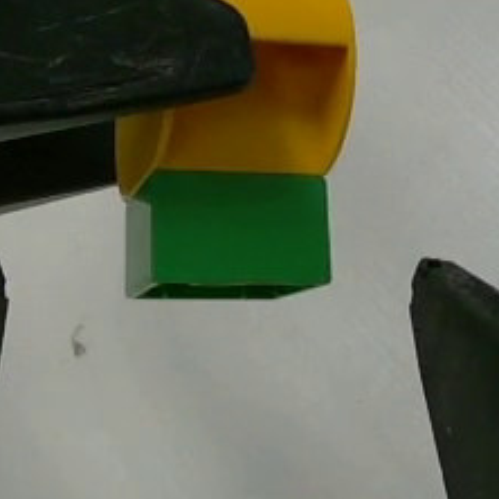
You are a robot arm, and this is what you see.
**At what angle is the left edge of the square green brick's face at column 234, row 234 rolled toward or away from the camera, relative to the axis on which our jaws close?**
Toward by 9°.

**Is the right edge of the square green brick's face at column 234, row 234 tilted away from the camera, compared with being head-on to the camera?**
Yes.

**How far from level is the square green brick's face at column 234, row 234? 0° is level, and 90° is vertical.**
40°.

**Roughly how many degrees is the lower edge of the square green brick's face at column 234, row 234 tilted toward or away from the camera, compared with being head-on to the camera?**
0°.

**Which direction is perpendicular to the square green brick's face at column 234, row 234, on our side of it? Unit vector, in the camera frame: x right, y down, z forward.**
(0.18, 0.01, -0.98)

